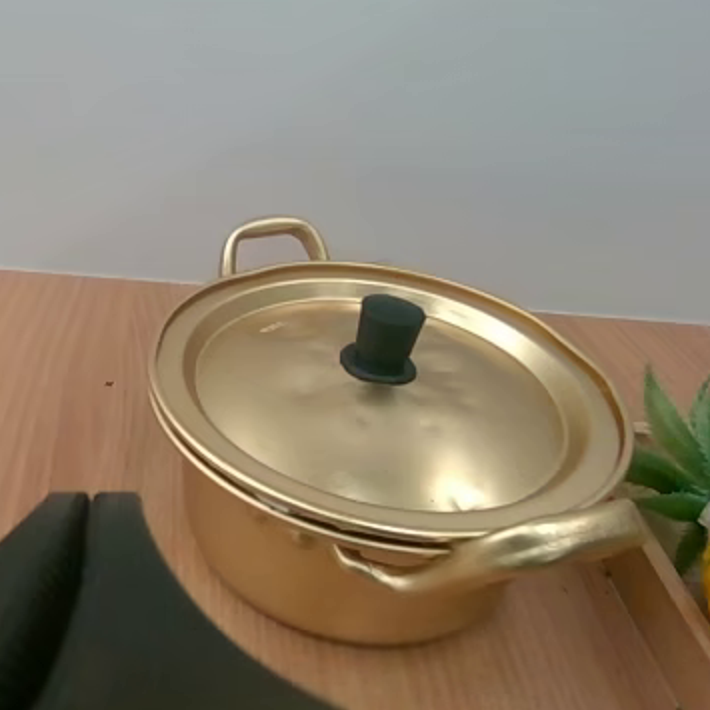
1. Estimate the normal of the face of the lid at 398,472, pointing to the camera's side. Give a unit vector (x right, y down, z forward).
(0.15, -0.84, -0.52)
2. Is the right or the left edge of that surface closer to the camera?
The left edge
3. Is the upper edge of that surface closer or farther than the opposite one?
Farther
